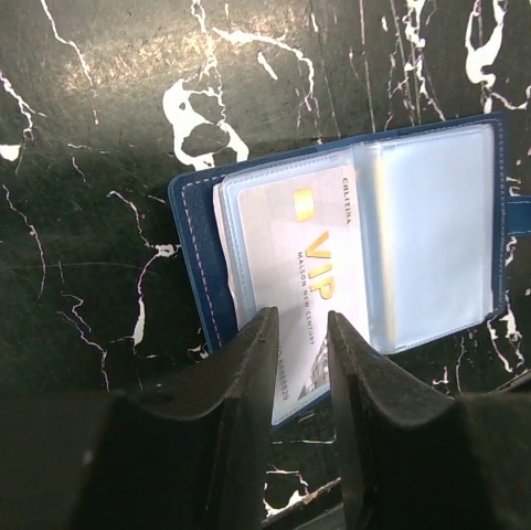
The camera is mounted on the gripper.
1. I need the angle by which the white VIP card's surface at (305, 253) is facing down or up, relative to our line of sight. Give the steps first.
Normal (right, down, forward): x=0.42, y=0.20, z=-0.88
Result: Down by 12°
